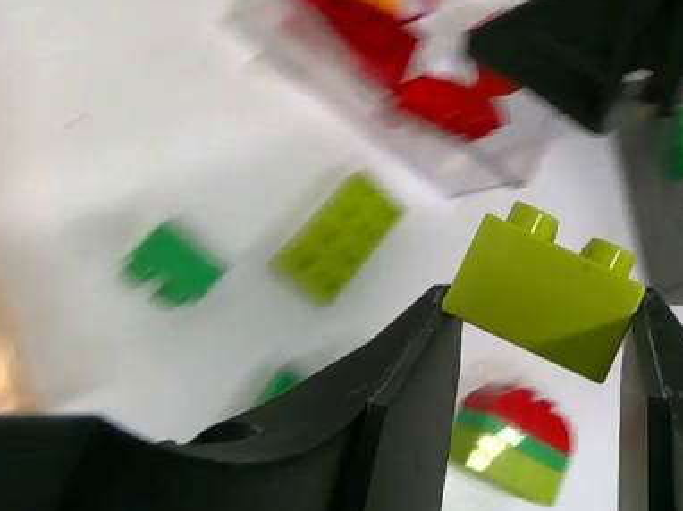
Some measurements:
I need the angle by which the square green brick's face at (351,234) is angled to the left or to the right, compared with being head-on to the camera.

21° to the right

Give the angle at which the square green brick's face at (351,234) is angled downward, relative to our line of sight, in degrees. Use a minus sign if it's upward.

-8

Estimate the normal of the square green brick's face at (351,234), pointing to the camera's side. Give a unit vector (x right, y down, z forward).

(0.34, -0.10, -0.93)

